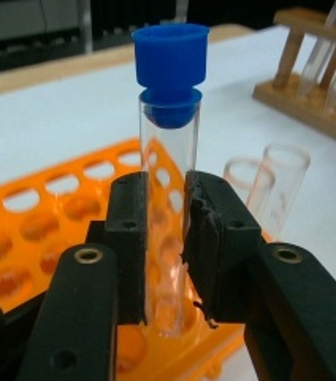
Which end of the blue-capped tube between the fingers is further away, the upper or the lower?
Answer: The lower end
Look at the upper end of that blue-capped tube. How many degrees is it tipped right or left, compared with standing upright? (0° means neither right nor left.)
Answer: 6 deg left
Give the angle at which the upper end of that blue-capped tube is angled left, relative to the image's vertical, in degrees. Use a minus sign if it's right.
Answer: -1
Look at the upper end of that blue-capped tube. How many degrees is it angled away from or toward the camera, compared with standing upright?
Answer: 10 deg away from the camera
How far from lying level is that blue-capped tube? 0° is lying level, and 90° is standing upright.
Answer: 79 deg
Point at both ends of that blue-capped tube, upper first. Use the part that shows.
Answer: (x=169, y=25) and (x=165, y=335)
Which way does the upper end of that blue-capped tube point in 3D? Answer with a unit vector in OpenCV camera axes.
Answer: (0.01, -0.85, -0.52)
